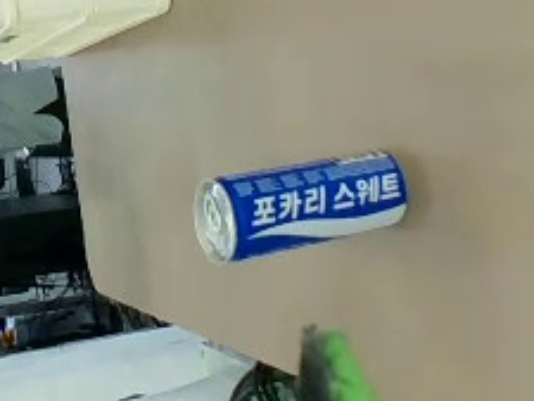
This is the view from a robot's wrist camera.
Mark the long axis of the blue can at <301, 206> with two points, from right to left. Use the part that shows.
<406, 188> and <196, 223>
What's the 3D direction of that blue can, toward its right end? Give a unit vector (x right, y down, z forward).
[0.90, -0.14, 0.41]
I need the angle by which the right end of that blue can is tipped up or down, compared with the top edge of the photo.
up by 9°
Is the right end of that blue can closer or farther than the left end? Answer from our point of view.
farther
